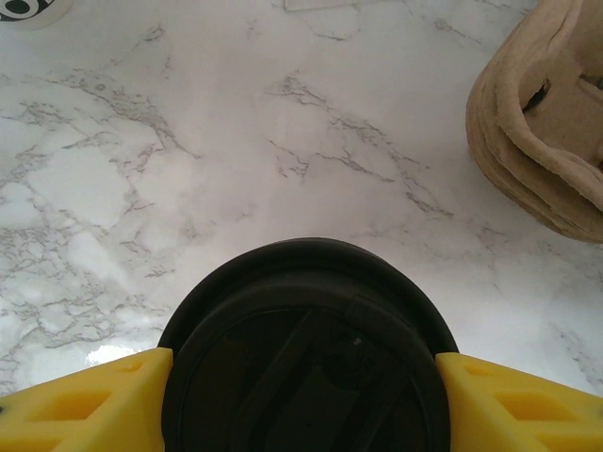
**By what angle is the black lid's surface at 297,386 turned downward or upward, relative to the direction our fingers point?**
16 deg up

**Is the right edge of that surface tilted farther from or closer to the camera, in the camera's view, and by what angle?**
4 deg closer

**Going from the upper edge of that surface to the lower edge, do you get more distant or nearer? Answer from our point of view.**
more distant

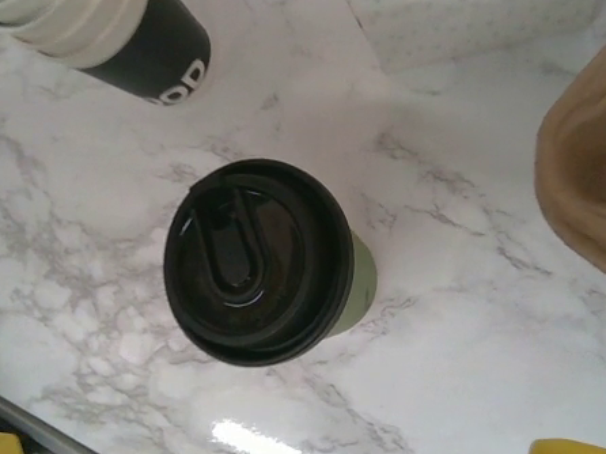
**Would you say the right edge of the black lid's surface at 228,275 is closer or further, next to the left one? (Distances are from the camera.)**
closer

